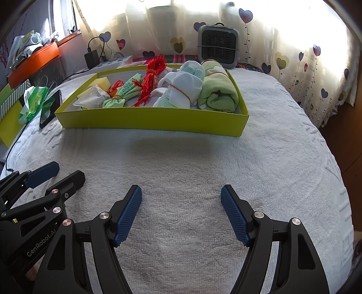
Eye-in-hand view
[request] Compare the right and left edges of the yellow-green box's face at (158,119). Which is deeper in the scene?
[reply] Left.
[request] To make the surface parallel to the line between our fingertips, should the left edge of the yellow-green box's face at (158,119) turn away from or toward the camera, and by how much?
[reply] Turn it toward the camera by 6 degrees.
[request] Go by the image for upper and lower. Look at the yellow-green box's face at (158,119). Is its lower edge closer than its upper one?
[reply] No.
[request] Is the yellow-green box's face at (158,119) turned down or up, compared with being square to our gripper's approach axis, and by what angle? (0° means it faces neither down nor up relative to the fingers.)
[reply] Down by 42 degrees.
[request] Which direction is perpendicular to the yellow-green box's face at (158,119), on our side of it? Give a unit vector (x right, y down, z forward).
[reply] x=-0.10, y=0.81, z=-0.58
